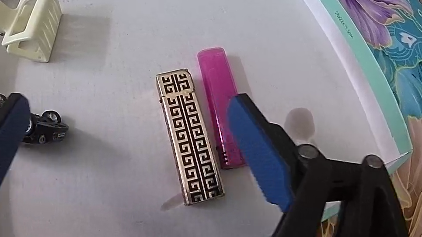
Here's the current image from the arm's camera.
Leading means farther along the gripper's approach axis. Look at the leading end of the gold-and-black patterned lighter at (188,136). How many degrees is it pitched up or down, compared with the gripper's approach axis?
35° up
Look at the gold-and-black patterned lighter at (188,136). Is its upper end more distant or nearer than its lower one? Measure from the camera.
more distant
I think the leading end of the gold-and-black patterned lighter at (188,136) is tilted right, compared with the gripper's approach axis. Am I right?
no
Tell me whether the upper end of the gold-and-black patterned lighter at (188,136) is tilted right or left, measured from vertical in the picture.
left
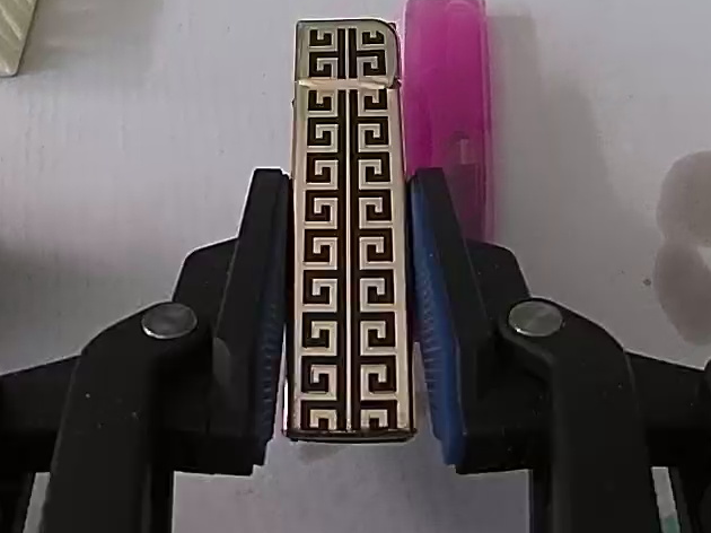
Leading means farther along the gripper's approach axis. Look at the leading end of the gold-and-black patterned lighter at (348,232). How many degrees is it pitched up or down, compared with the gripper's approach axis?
33° up
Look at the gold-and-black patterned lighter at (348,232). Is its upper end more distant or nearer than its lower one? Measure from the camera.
more distant
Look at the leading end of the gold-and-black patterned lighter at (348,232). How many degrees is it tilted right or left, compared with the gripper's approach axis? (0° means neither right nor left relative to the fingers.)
1° left
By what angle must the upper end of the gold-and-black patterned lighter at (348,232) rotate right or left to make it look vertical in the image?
turn it 1° right
